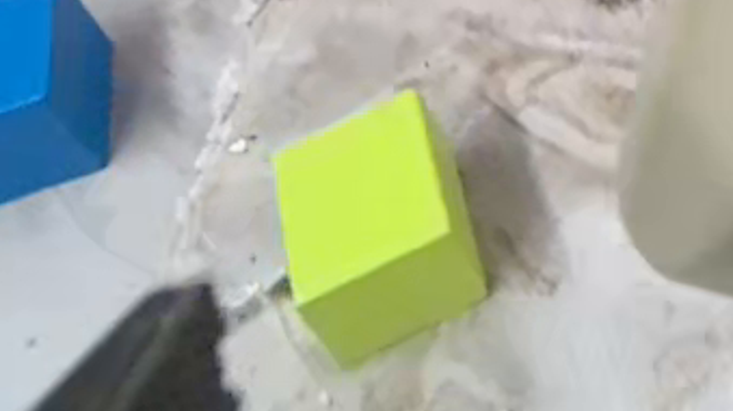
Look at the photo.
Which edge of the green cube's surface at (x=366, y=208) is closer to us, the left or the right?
the right edge
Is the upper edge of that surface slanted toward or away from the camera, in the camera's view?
away from the camera
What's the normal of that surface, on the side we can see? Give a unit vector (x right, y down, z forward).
(-0.31, -0.41, -0.86)
